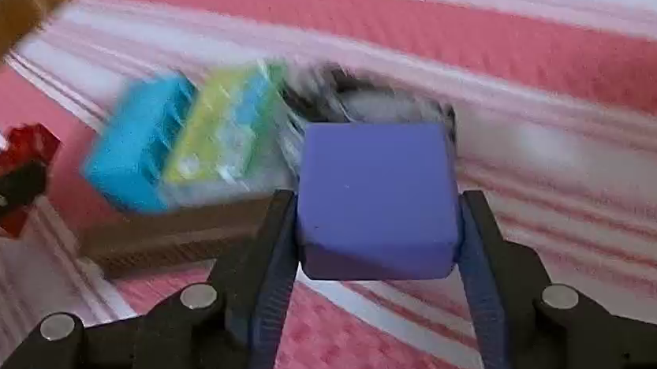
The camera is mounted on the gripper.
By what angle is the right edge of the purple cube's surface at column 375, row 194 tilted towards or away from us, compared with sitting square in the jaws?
5 degrees towards

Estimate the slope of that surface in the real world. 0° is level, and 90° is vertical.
11 degrees

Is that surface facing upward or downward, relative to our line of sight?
up

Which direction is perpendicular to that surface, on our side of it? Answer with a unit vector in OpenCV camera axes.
x=-0.16, y=-0.51, z=-0.85

